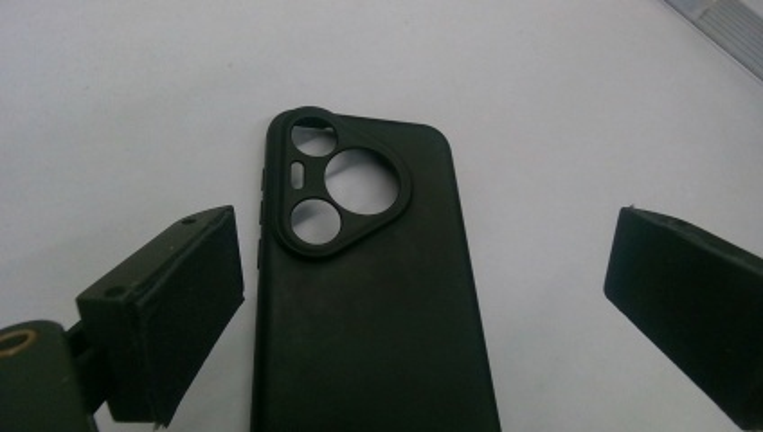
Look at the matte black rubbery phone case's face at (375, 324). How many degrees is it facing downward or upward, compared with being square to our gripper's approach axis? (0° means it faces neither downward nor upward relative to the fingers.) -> Upward by 42 degrees
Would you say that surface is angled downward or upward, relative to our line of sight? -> Upward
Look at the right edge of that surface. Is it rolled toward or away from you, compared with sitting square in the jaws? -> Away from me
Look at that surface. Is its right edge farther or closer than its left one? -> Farther
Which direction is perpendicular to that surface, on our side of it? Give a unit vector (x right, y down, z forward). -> x=0.25, y=-0.40, z=-0.88
